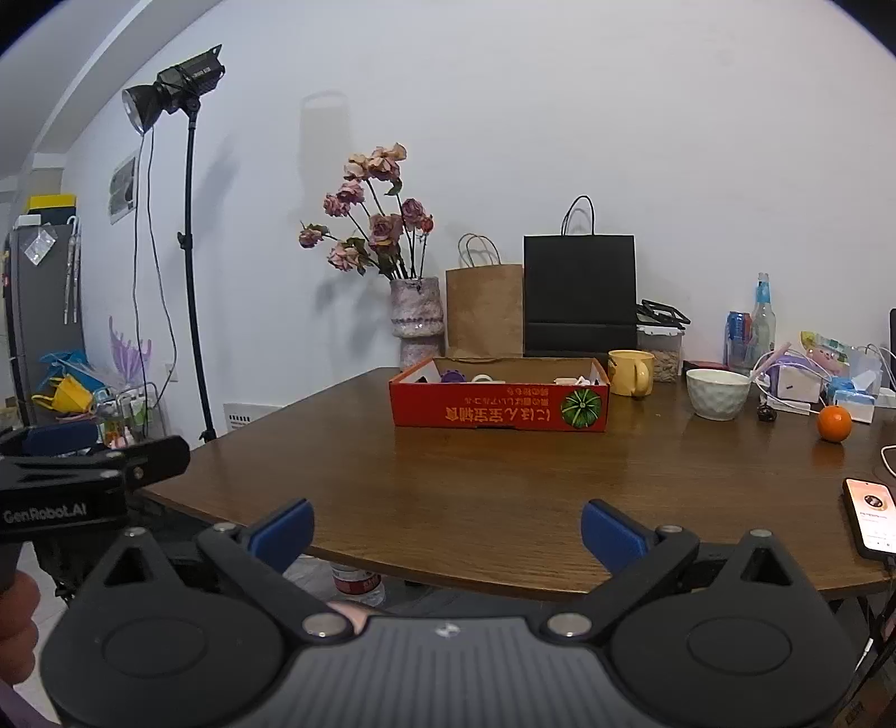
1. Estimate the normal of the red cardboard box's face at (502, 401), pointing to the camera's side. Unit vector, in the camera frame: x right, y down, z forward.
[-0.24, 0.23, -0.94]
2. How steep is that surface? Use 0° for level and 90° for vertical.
88°
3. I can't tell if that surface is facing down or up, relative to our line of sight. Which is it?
Down
